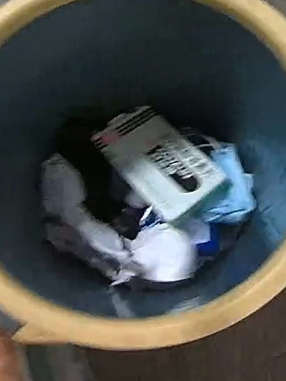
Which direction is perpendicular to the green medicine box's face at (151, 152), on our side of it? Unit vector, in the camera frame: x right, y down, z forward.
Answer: (-0.17, -0.42, -0.89)
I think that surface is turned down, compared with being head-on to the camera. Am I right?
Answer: No.
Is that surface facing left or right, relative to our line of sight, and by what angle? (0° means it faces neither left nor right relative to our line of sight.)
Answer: Left by 10 degrees.
